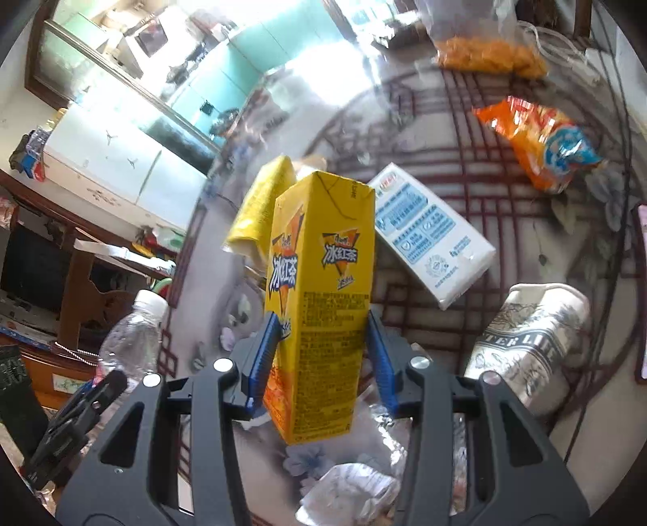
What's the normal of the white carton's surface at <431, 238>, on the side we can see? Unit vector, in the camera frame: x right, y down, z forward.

[-0.49, -0.32, -0.82]

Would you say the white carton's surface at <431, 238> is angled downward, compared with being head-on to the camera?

no

